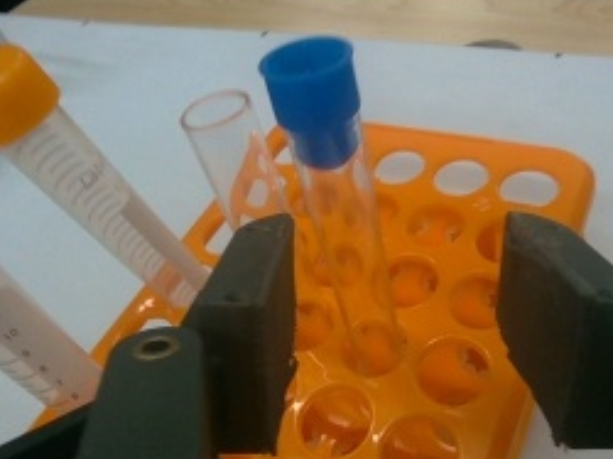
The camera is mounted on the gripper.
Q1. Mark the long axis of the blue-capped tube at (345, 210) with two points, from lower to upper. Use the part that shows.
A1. (386, 372) and (301, 39)

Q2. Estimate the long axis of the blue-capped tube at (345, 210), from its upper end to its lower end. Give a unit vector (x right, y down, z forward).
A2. (0.24, 0.72, 0.65)

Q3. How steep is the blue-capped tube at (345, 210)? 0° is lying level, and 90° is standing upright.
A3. 84 degrees

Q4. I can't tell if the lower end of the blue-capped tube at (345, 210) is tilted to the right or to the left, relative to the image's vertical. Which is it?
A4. to the right

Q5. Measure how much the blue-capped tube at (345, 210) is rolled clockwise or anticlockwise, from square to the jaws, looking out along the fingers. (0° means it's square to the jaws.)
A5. 12 degrees anticlockwise

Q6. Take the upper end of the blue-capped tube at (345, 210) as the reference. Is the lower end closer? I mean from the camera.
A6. no

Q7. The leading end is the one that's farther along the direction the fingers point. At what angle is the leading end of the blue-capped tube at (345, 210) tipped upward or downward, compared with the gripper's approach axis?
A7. 62 degrees downward

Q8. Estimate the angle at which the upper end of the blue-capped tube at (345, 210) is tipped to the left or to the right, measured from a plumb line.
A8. 4 degrees to the right

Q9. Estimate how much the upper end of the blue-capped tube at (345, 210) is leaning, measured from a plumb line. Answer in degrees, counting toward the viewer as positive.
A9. -4

